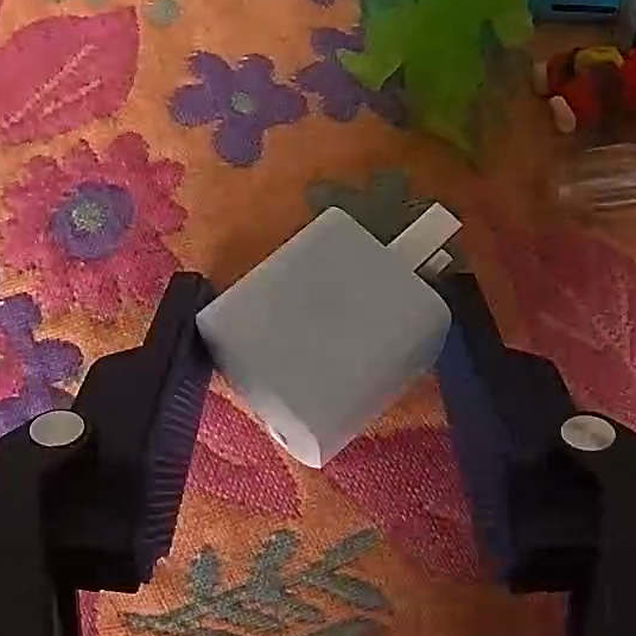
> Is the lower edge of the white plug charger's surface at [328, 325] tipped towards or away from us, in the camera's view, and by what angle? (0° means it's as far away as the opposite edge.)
Towards us by 17°.
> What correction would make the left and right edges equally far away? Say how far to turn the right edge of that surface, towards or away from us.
0°.
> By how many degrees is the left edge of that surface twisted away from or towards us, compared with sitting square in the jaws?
Away from us by 1°.
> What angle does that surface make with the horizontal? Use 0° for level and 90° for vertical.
3°.
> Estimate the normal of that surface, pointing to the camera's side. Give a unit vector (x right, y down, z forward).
[0.00, -0.31, -0.95]
